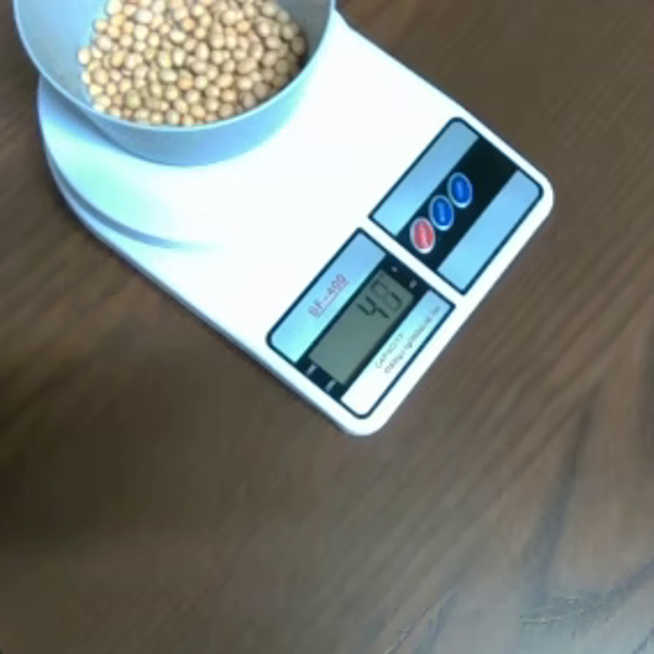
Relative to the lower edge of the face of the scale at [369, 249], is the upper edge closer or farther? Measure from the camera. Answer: Farther
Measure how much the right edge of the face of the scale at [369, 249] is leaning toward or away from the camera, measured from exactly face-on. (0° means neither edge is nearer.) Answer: 10 degrees away
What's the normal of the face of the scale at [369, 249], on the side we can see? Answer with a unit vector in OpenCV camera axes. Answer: (0.10, -0.27, -0.96)
